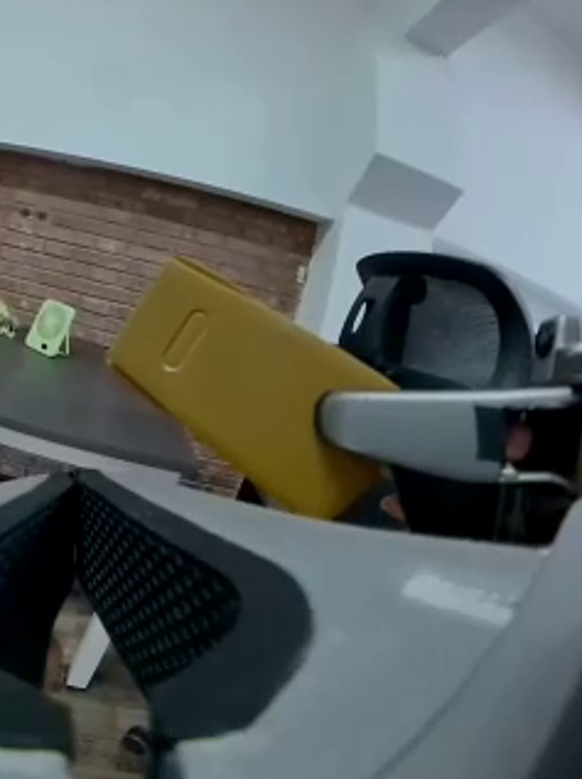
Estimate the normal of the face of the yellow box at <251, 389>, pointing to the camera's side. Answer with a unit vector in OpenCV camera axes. [-0.05, 0.04, -1.00]
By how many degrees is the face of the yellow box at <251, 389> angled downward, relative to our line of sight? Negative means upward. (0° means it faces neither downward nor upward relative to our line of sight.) 2
